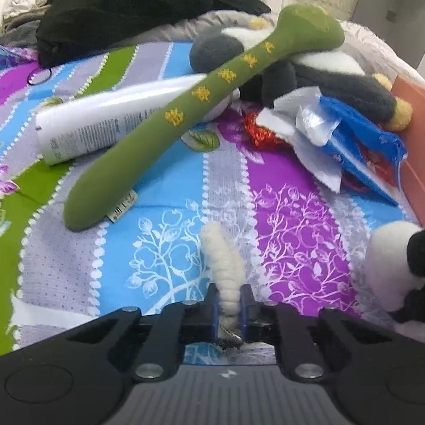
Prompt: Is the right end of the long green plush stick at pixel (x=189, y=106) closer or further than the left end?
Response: further

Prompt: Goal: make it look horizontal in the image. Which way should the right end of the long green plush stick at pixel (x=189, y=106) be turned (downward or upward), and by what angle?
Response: turn it 39 deg down

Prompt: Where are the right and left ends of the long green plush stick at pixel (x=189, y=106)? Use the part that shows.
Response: (x=330, y=12) and (x=68, y=227)

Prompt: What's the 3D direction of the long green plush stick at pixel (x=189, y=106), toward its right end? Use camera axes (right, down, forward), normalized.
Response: x=0.62, y=-0.73, z=0.29

